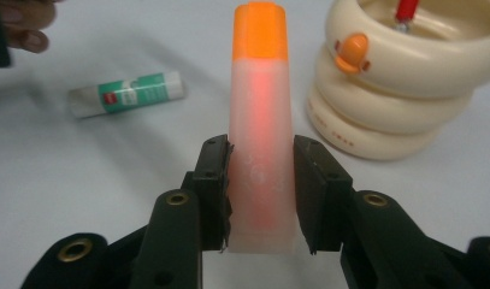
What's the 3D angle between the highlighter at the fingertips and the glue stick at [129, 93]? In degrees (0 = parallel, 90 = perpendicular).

74 degrees

